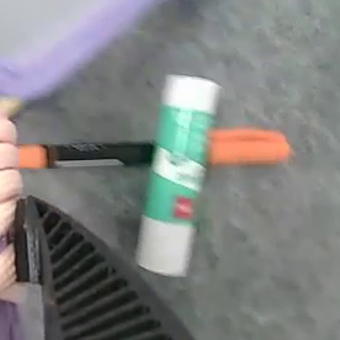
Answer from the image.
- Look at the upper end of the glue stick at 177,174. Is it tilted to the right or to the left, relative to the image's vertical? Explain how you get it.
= Ends: upper 193,77; lower 161,273
Result: To the right
